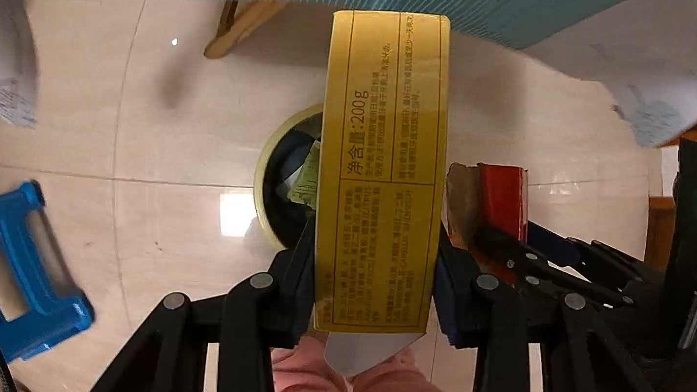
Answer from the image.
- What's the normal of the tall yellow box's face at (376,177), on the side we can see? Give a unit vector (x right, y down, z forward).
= (-0.10, 0.13, -0.99)
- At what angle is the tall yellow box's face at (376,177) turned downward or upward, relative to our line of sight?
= 4 degrees down
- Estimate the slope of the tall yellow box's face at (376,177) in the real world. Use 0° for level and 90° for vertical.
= 20 degrees
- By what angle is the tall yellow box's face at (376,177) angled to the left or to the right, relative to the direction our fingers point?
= 2 degrees left
